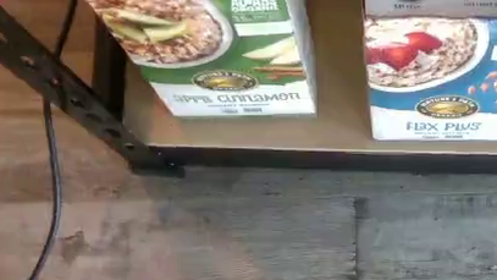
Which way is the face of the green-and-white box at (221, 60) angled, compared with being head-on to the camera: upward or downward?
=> downward
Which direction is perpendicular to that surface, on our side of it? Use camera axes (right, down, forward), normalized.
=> (-0.01, 0.94, -0.33)
